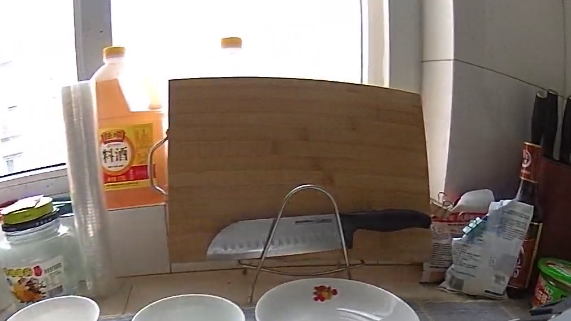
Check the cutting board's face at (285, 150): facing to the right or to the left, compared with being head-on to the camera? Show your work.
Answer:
Normal (right, down, forward): x=0.16, y=-0.25, z=-0.96
Result: Right
